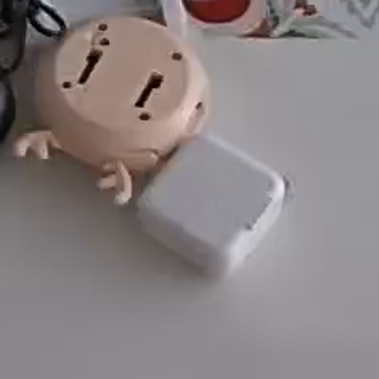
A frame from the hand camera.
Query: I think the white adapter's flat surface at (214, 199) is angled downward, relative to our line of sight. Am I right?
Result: no
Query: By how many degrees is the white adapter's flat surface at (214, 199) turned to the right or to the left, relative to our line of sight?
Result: right by 1 deg
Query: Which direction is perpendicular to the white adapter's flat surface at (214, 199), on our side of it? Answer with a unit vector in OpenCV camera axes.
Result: [0.00, -0.40, -0.92]
